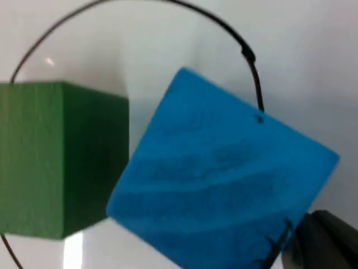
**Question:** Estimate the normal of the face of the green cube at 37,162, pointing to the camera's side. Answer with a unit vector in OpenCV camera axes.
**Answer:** [-0.25, -0.04, -0.97]

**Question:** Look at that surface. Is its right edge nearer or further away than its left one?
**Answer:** nearer

